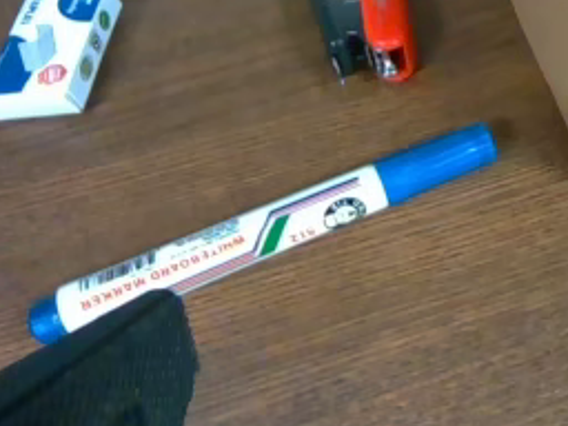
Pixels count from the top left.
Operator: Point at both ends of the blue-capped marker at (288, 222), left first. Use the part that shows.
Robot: (28, 323) and (493, 141)
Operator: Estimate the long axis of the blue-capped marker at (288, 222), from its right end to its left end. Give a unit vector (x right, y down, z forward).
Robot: x=-0.93, y=0.35, z=0.07
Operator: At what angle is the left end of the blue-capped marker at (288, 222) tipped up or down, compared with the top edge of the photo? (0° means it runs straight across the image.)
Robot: 21 deg down
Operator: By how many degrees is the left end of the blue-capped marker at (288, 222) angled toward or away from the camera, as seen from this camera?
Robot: 4 deg away
